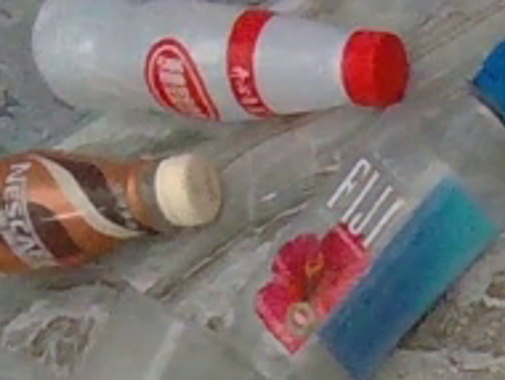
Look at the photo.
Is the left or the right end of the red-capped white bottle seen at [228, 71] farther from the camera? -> left
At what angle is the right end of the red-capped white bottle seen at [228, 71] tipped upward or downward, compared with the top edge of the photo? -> down by 1°
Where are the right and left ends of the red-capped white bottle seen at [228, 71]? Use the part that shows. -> [407, 73] and [37, 68]
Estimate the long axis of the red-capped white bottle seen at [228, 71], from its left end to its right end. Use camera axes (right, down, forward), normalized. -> [0.82, 0.02, -0.57]
